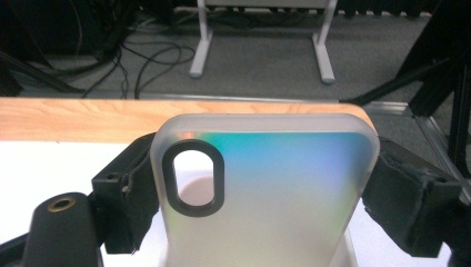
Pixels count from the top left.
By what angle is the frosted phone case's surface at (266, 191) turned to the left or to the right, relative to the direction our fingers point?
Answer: right by 2 deg
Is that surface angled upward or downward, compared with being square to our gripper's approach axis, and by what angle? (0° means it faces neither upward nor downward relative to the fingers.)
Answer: down by 9 deg
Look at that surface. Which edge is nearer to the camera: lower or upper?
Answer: upper
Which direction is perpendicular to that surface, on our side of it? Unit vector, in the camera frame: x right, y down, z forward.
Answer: [0.05, 0.45, -0.89]
